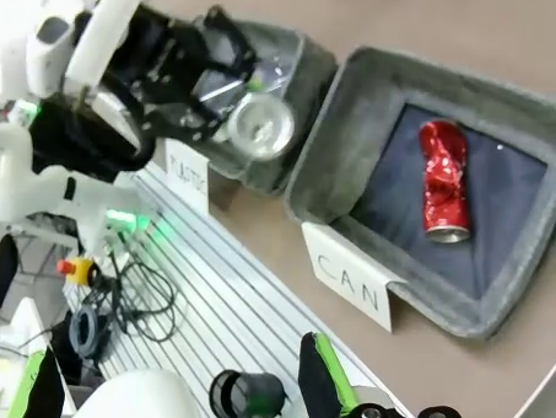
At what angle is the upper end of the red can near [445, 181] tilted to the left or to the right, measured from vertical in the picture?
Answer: 2 degrees left.
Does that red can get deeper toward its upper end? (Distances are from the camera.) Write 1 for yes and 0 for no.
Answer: 1
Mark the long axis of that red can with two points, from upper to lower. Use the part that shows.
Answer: [441, 119] and [445, 242]
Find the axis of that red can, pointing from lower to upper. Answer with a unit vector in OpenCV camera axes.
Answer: (0.12, -0.93, 0.36)
